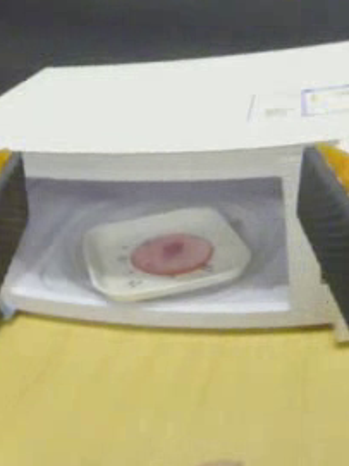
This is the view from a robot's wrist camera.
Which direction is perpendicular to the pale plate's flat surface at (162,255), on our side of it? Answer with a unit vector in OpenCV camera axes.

(-0.09, -0.77, -0.63)

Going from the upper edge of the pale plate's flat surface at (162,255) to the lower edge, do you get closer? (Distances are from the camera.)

yep

